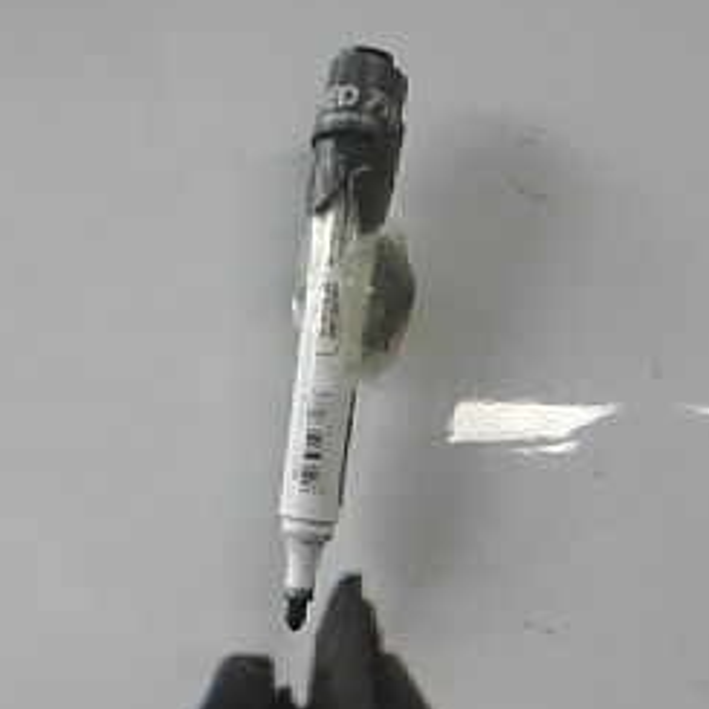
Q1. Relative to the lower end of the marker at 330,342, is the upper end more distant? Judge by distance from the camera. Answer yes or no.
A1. No

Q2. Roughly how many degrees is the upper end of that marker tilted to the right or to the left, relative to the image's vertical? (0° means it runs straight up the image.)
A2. Right by 6 degrees

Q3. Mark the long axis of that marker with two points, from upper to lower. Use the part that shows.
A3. 363,47 and 297,629

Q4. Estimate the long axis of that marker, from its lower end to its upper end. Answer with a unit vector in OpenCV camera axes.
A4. [0.11, -0.97, -0.20]

